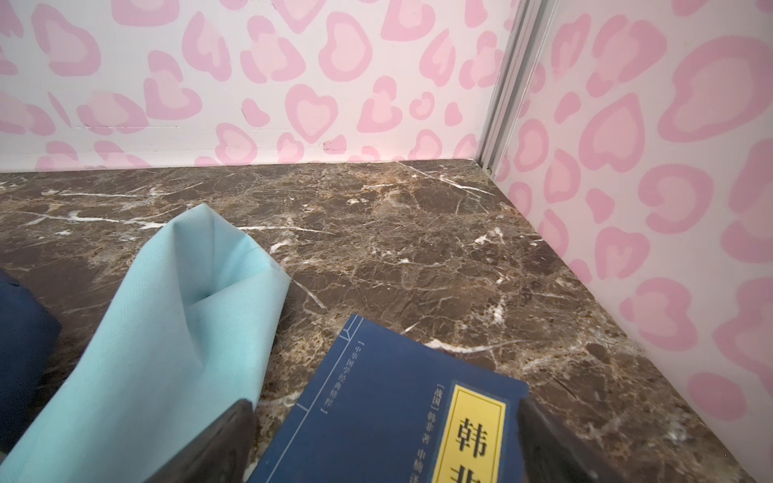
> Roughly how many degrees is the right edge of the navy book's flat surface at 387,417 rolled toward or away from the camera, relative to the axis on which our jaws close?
1° away
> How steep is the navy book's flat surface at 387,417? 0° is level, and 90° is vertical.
5°
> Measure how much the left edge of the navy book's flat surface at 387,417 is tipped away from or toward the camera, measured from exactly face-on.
2° toward
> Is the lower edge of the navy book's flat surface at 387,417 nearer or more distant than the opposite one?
Nearer
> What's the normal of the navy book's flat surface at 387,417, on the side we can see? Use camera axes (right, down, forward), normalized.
x=0.04, y=-0.70, z=-0.72
